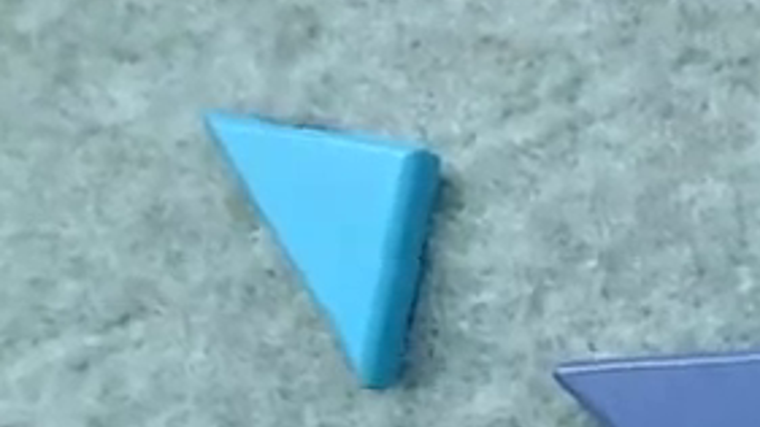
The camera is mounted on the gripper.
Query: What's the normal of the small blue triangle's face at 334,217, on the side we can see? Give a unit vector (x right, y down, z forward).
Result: (-0.51, -0.14, -0.85)
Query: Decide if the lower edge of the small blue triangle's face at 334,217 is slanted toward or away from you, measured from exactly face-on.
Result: Toward me.
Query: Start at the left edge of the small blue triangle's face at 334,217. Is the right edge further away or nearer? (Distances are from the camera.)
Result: Nearer.
